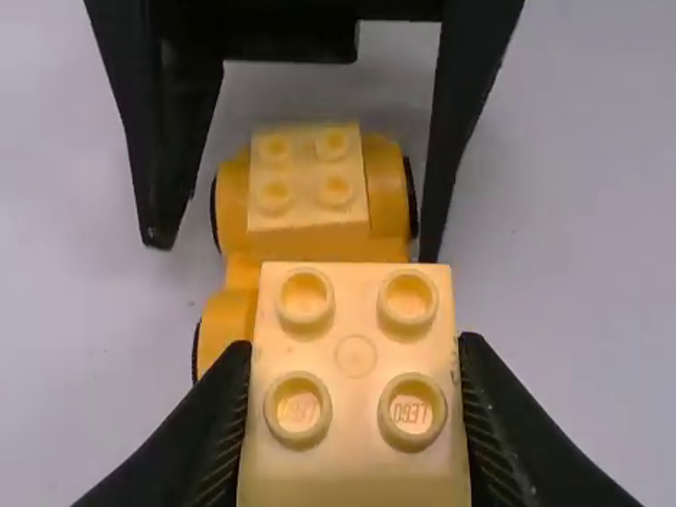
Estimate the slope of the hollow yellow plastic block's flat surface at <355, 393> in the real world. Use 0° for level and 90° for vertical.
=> 7°.
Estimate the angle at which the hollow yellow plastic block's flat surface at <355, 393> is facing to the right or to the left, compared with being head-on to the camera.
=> 1° to the left.
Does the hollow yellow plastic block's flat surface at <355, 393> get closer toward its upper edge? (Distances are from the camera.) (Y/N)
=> N
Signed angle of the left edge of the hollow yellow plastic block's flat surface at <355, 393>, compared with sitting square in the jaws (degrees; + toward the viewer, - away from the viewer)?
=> -1
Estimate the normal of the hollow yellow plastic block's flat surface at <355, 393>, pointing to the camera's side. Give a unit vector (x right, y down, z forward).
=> x=-0.05, y=-0.42, z=-0.91
